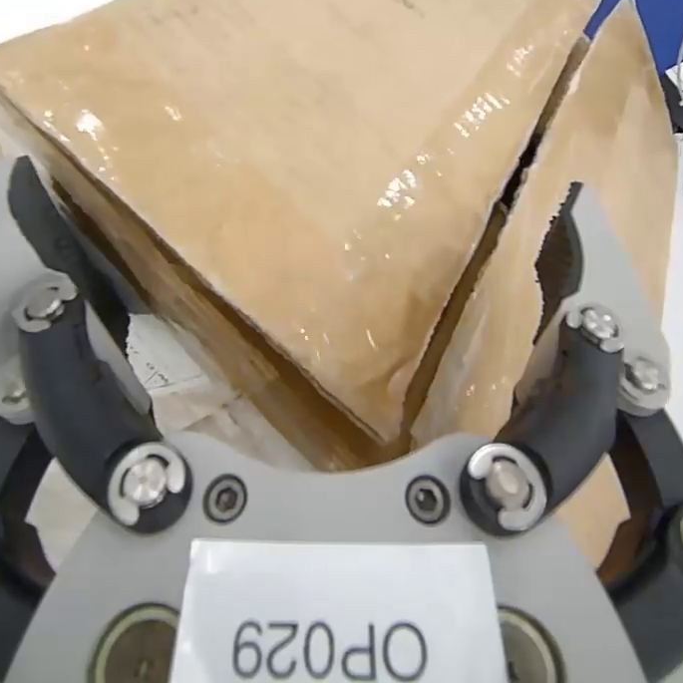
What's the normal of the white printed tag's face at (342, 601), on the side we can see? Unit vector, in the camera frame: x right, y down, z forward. x=0.04, y=-0.50, z=-0.86
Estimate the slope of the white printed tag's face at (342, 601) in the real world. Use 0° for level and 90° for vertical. 38 degrees.
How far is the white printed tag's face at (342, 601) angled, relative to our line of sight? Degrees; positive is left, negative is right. -2
